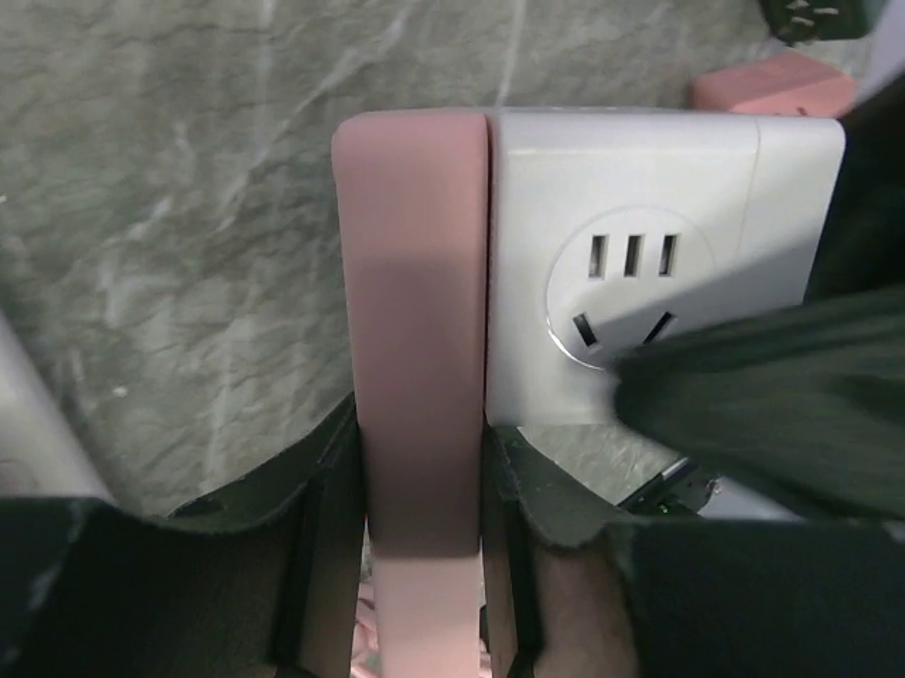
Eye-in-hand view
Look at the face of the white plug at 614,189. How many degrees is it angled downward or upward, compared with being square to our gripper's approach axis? Upward by 27°
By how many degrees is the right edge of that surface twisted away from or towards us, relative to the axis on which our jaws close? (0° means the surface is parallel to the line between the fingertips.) Away from us by 3°
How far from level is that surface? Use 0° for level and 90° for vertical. 34°
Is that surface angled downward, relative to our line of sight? Yep
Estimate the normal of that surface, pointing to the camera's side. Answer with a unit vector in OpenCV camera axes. [0.05, 0.39, -0.92]
